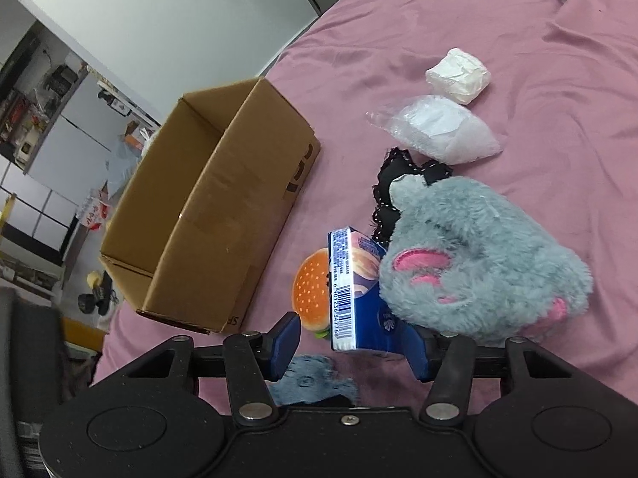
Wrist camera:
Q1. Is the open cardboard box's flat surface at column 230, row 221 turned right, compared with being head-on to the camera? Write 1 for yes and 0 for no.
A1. 1

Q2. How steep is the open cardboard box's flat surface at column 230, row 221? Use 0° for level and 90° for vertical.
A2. 89°

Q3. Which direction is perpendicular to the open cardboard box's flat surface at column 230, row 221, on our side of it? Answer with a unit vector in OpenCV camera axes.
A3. x=0.73, y=0.21, z=-0.64

